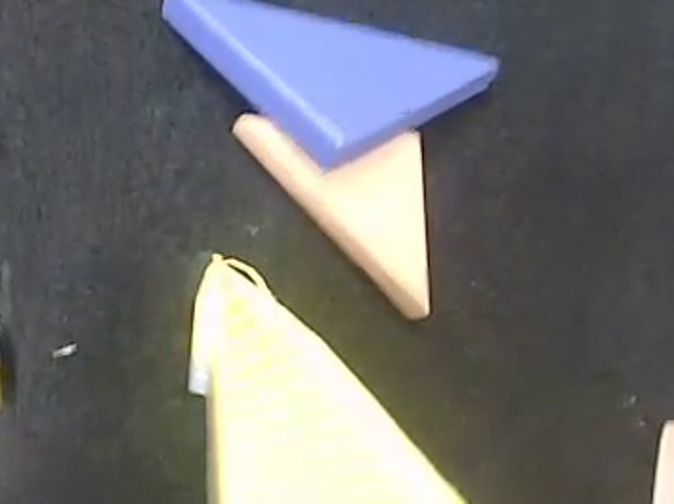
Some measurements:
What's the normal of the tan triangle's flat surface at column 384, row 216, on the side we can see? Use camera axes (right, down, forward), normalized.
x=0.43, y=-0.09, z=-0.90
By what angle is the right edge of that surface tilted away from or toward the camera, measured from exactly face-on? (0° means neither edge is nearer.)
28° away.
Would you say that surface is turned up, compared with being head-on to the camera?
Yes.
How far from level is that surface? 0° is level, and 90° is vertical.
6°.
